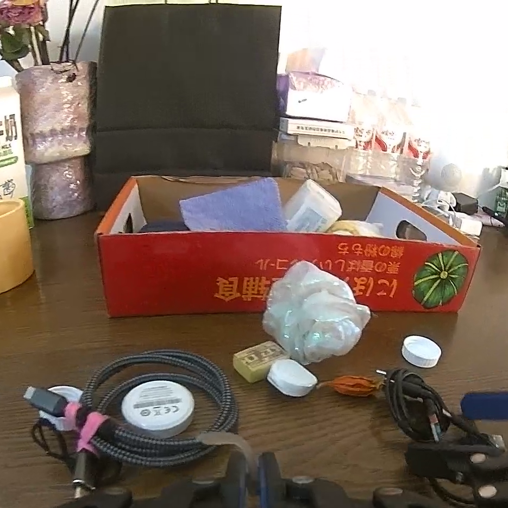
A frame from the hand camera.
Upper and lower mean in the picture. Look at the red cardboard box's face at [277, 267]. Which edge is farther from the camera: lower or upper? The lower edge
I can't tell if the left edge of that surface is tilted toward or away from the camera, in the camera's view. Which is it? Toward the camera
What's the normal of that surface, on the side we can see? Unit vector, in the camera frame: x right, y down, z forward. [0.16, 0.42, -0.89]
